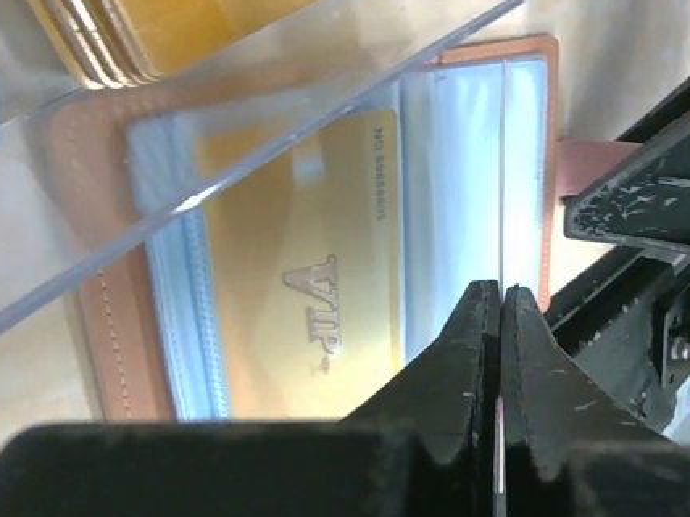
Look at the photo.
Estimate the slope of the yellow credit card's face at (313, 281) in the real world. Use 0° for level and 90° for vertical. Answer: 1 degree
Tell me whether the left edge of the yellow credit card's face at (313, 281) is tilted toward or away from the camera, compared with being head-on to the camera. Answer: toward
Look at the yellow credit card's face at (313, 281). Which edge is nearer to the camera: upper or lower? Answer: upper
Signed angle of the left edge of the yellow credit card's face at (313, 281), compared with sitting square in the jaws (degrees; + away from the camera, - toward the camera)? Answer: -49
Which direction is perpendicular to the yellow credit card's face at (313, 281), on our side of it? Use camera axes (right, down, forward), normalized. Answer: x=0.60, y=0.29, z=-0.74
